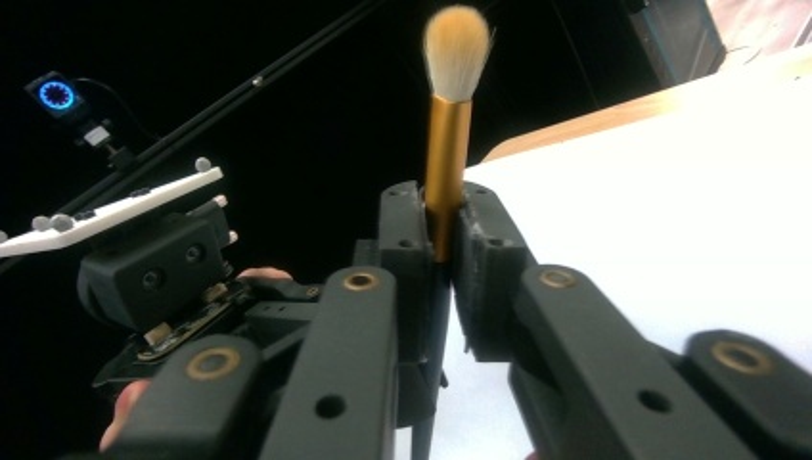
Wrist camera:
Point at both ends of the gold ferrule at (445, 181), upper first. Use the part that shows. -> (451, 97) and (439, 261)
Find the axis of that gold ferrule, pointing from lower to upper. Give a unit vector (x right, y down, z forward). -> (0.04, -0.95, -0.32)
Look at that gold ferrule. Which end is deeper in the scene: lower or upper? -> the lower end
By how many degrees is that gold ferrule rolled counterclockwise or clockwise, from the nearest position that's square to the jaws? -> clockwise by 2°
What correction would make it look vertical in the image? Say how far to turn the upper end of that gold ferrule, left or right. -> turn it left by 4°
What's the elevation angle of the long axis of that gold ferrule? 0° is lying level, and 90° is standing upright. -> 51°
